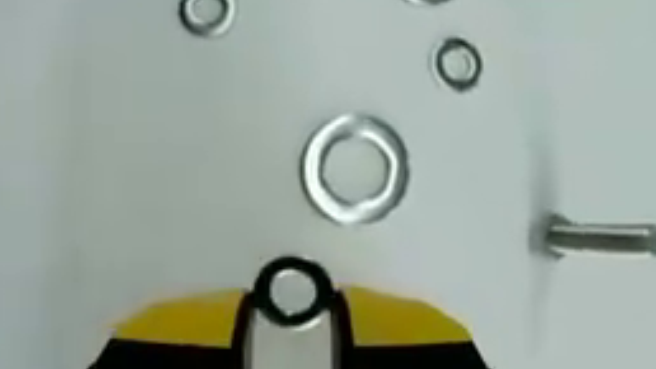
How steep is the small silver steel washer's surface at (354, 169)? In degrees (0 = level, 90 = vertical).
0 degrees
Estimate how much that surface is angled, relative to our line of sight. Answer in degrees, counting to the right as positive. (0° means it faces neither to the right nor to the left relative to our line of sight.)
10
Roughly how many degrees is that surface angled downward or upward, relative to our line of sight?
3 degrees up
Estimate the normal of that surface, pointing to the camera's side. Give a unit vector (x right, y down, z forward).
(0.12, -0.03, -0.99)
